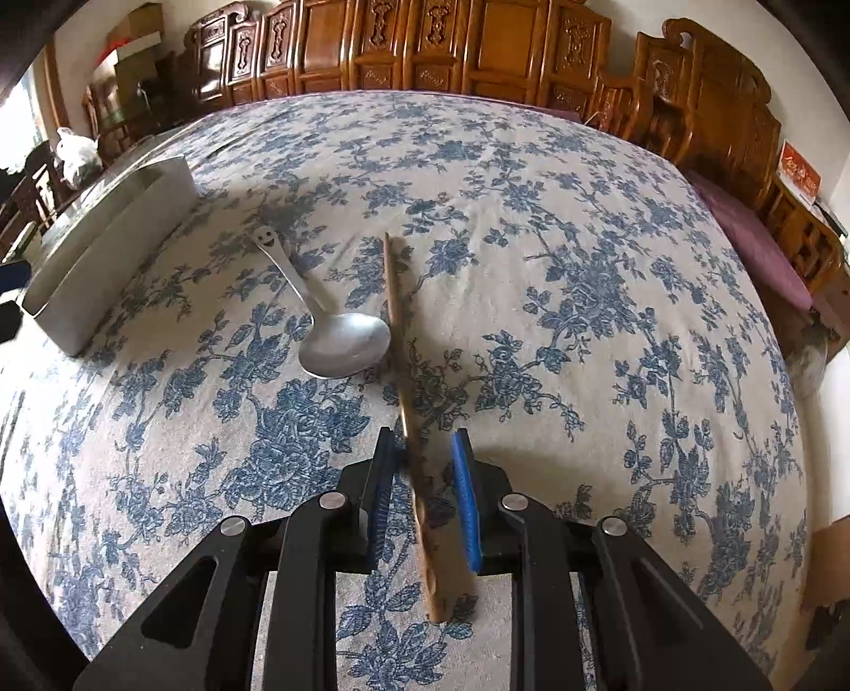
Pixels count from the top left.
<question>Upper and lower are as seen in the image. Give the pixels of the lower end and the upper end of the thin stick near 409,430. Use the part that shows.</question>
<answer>438,623 and 386,233</answer>
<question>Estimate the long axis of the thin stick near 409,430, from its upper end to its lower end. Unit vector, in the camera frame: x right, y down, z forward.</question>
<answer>[0.14, 0.82, -0.55]</answer>
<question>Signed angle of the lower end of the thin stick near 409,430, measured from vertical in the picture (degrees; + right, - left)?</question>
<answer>8</answer>
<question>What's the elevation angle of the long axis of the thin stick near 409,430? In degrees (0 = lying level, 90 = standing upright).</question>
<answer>0 degrees.</answer>
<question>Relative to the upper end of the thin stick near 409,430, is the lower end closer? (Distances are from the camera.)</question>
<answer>Yes.</answer>
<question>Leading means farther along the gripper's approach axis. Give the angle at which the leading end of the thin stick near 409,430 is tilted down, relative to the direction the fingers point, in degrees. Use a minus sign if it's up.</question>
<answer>-43</answer>
